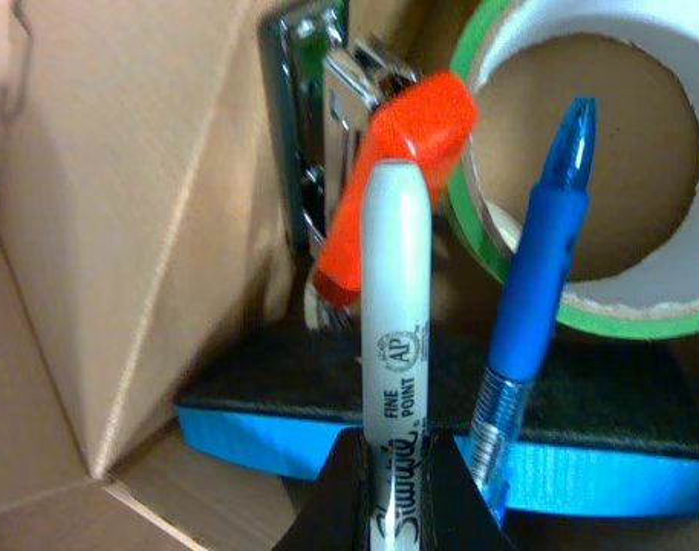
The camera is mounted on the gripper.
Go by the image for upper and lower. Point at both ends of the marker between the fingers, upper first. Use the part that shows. (392, 161) and (397, 549)
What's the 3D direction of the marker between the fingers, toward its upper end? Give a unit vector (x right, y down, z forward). (-0.04, -0.94, -0.33)
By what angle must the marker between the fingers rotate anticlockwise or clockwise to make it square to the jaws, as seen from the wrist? turn it clockwise by 1°
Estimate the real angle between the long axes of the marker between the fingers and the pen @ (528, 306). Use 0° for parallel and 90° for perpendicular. 10°
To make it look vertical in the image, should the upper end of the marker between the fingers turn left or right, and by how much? turn it right by 1°
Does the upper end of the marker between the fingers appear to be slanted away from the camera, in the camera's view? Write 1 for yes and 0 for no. 0
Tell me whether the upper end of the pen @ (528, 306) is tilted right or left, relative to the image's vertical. right
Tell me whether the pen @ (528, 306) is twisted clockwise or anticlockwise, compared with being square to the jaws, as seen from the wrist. clockwise
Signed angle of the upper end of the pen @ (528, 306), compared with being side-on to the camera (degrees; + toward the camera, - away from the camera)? 24
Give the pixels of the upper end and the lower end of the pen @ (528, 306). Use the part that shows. (584, 97) and (471, 513)
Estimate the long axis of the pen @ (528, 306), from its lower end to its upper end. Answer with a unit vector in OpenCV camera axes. (0.12, -0.93, -0.35)
